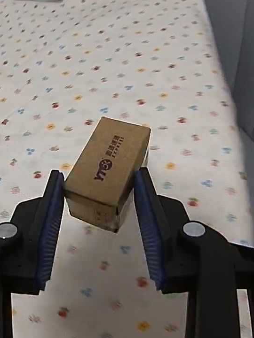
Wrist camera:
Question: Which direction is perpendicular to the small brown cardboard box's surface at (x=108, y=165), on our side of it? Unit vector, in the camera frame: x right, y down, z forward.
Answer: (0.04, -0.53, -0.84)

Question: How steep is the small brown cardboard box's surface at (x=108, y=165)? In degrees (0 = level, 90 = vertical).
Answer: 4 degrees

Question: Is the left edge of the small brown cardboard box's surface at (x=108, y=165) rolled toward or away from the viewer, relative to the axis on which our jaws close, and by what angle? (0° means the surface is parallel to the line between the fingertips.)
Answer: 3 degrees away

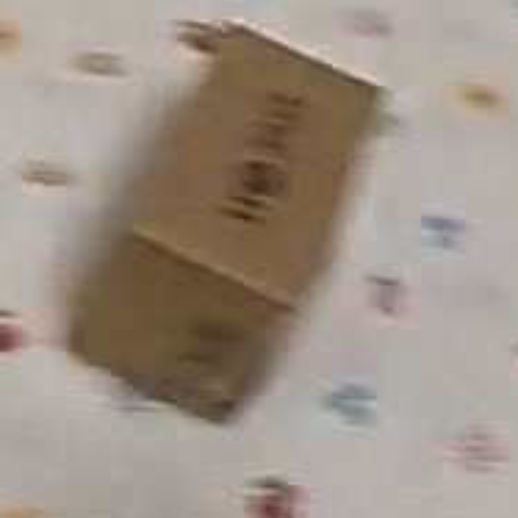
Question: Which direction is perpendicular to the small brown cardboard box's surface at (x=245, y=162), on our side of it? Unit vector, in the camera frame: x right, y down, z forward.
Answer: (0.33, -0.58, -0.75)

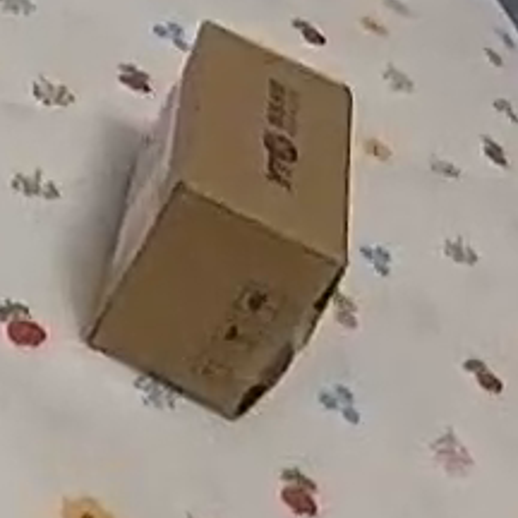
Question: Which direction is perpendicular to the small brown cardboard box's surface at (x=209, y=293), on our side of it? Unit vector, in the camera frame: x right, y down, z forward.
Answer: (-0.09, 0.58, -0.81)

